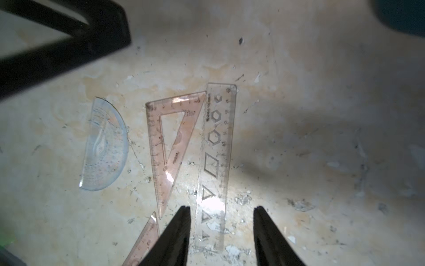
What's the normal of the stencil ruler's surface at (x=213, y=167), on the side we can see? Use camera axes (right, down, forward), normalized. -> x=-0.22, y=0.04, z=-0.98
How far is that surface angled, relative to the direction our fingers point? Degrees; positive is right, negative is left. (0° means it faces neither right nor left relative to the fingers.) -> -11
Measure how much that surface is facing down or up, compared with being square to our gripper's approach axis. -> up by 25°
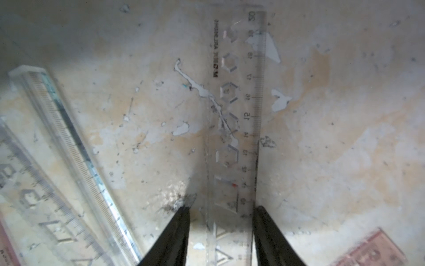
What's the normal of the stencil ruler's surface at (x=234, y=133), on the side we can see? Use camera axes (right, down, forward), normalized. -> x=-0.06, y=0.20, z=-0.98
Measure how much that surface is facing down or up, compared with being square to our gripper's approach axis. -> up by 16°
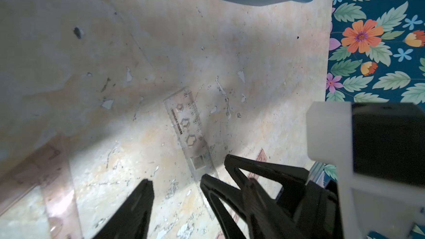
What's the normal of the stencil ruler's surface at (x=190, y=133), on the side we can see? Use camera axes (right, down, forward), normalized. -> x=0.70, y=0.19, z=-0.68
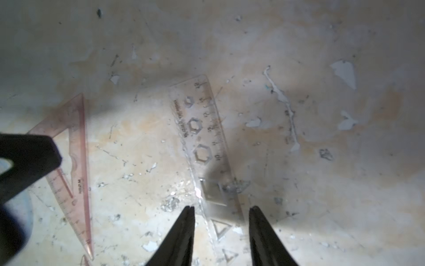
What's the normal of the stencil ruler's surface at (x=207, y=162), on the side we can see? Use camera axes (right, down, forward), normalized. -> x=-0.17, y=0.12, z=-0.98
